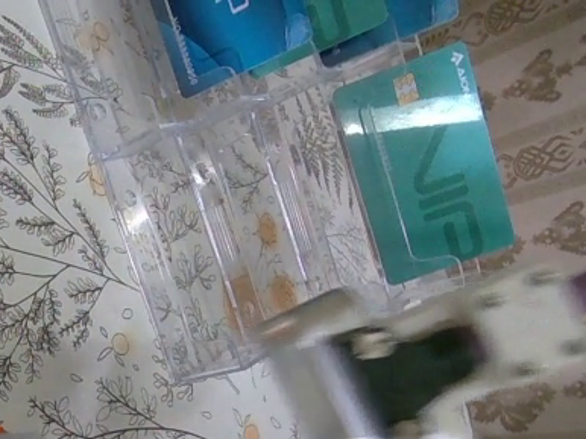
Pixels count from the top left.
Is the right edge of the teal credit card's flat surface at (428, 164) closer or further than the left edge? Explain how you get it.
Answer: Normal (right, down, forward): x=0.15, y=-0.04, z=-0.99
Result: further
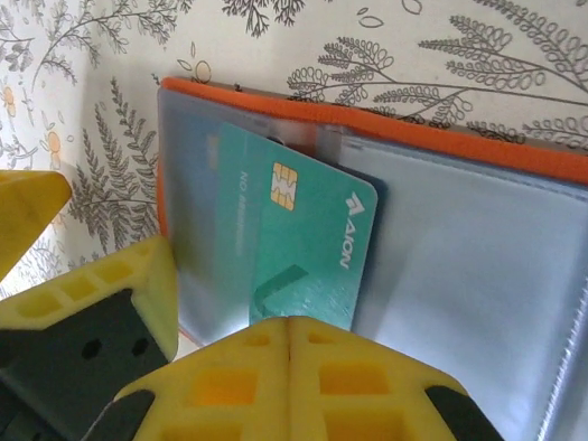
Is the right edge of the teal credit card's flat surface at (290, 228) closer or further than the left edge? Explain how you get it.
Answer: Normal (right, down, forward): x=-0.64, y=0.27, z=-0.72
Result: closer
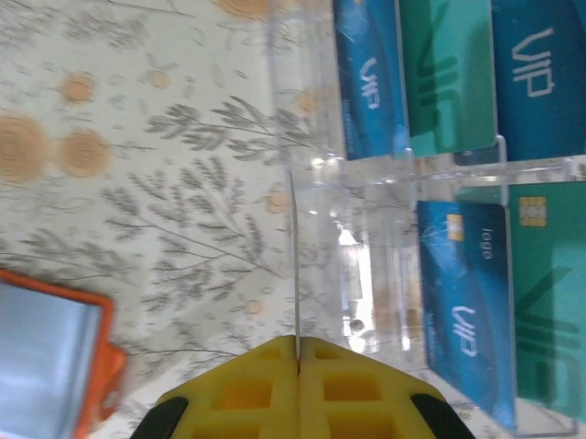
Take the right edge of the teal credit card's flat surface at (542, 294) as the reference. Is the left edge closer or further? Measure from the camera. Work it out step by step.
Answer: Normal (right, down, forward): x=-0.84, y=0.12, z=-0.53
Result: further
